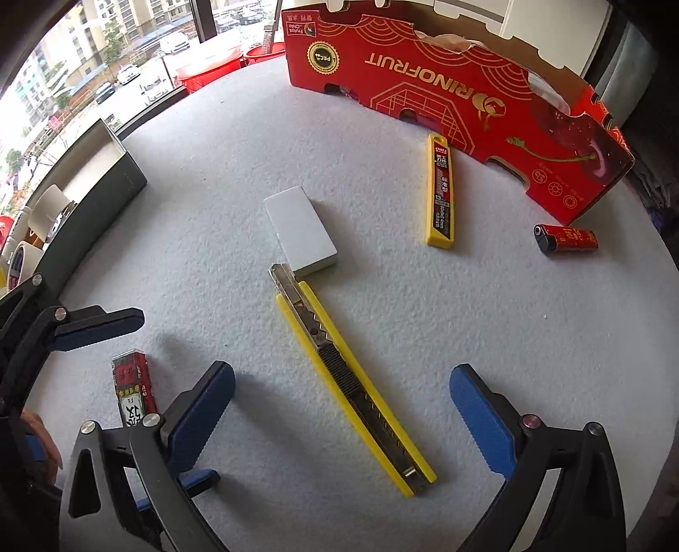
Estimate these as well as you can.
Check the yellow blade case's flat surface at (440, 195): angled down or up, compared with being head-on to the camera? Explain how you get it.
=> Normal (right, down, forward): x=0.01, y=-0.39, z=-0.92
Result: up
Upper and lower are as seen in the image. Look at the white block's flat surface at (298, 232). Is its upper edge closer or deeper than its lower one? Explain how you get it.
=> Normal (right, down, forward): x=-0.02, y=-0.41, z=-0.91
Result: deeper
